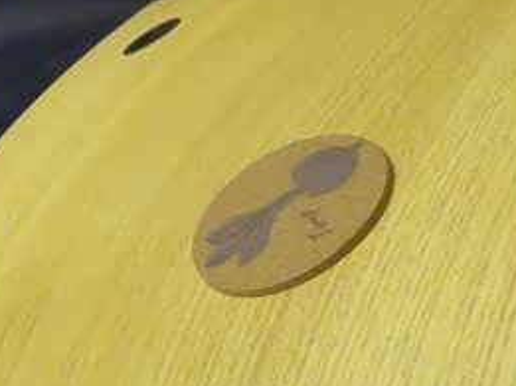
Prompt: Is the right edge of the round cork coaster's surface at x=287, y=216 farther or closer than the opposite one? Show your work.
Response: Normal (right, down, forward): (-0.52, -0.63, -0.57)
Result: Closer.

